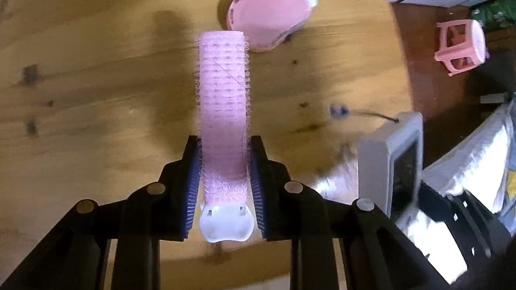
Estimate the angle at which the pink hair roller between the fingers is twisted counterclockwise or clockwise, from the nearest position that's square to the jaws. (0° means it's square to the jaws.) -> counterclockwise by 2 deg
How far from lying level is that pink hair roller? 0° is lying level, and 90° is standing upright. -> 0 deg
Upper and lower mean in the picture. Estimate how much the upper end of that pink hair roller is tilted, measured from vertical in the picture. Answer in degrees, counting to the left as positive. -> 2
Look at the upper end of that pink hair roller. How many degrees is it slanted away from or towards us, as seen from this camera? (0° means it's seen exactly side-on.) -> towards us by 12 deg
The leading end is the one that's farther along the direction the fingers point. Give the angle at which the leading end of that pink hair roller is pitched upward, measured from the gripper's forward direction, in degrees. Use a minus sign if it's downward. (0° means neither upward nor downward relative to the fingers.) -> 71
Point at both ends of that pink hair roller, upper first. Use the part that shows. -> <221, 30> and <228, 243>
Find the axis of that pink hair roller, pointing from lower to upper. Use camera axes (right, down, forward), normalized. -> [-0.02, -0.98, -0.20]
